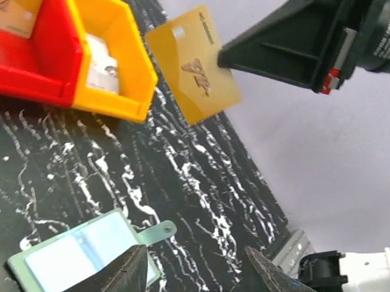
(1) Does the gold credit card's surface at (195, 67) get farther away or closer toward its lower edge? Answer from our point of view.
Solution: Farther away
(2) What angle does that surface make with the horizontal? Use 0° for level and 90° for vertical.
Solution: 72°
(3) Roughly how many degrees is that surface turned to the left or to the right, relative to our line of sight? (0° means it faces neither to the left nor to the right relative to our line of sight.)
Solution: 4° right
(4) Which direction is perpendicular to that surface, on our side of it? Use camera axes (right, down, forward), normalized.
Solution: (0.07, 0.41, -0.91)
